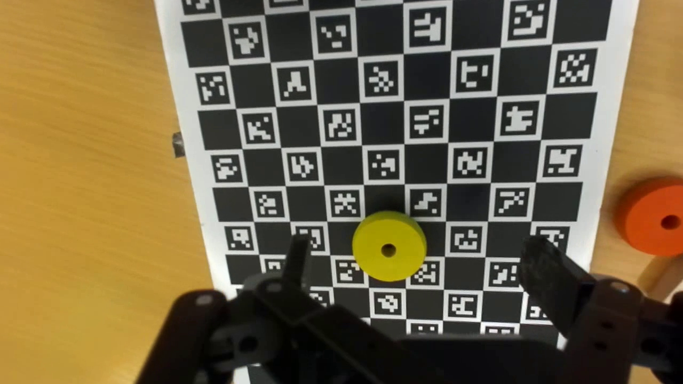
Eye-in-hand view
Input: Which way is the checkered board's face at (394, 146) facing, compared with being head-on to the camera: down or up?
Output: Down.
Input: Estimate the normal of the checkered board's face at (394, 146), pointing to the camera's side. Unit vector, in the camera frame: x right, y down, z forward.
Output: [-0.14, 0.35, -0.93]
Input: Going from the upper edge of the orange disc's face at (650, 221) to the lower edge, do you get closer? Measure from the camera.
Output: No.
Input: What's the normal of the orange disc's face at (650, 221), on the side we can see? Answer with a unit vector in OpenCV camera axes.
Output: [-0.21, 0.37, -0.91]
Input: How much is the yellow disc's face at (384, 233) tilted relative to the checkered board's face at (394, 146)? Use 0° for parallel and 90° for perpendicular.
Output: 2°.
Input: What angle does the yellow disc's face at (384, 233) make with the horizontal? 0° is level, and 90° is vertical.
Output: 2°.
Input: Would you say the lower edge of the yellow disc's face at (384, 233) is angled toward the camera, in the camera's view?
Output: No.
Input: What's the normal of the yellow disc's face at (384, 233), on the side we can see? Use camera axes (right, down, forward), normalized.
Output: [-0.17, 0.34, -0.93]
